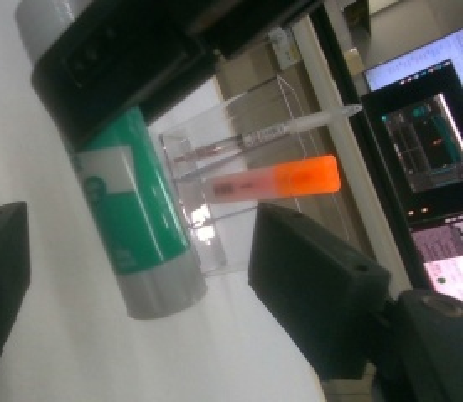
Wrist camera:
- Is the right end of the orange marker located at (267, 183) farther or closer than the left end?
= closer
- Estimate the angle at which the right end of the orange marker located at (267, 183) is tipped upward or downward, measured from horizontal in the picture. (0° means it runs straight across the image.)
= up by 8 degrees
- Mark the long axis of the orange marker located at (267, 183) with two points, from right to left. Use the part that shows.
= (338, 173) and (205, 191)
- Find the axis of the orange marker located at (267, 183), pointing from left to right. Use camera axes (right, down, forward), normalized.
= x=0.93, y=-0.11, z=-0.34
